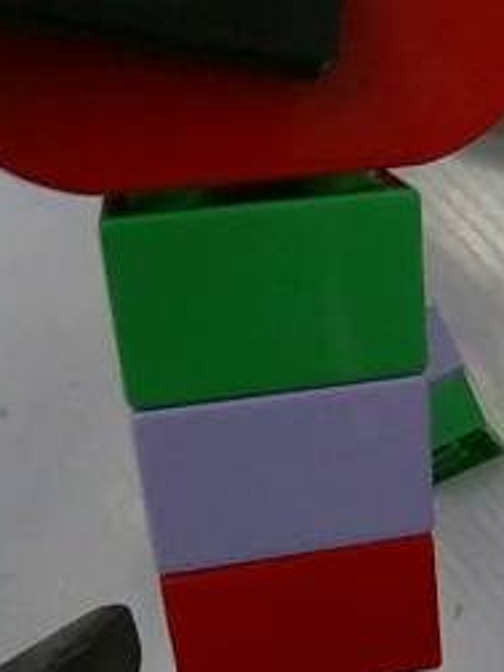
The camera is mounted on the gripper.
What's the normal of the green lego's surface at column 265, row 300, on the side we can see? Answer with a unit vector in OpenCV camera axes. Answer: (0.08, 0.29, -0.95)
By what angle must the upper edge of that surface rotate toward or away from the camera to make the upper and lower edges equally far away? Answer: Turn it 15 degrees away from the camera.
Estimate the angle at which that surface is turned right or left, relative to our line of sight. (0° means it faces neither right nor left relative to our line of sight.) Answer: 5 degrees right.
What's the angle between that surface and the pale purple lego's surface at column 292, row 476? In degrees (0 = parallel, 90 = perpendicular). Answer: 2 degrees.
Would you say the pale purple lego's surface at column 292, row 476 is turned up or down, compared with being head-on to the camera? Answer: Down.
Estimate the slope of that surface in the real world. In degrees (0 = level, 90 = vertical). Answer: 39 degrees.
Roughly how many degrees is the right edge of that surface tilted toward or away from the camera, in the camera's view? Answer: 6 degrees away.
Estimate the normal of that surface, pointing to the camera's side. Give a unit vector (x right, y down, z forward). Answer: (0.07, 0.26, -0.96)
